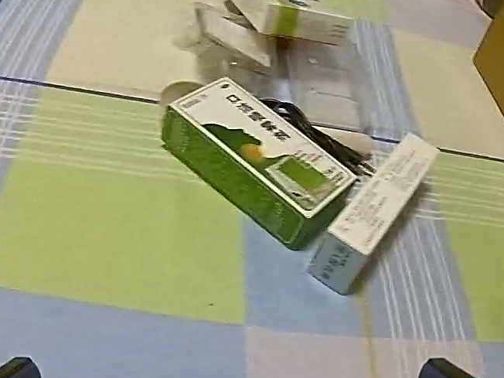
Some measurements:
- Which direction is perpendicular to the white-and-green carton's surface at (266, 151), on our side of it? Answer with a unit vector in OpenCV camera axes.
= (0.26, -0.65, -0.71)
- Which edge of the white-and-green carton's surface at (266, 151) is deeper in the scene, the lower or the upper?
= The upper edge.
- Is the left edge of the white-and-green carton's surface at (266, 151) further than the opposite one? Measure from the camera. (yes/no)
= No.
